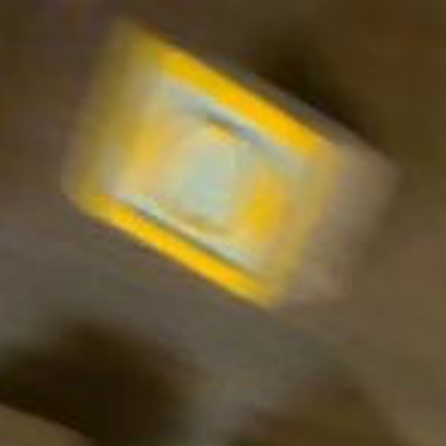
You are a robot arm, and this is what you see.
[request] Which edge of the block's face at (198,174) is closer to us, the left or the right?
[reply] the right edge
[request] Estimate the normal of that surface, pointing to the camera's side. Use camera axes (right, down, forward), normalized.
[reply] (-0.44, 0.02, -0.90)
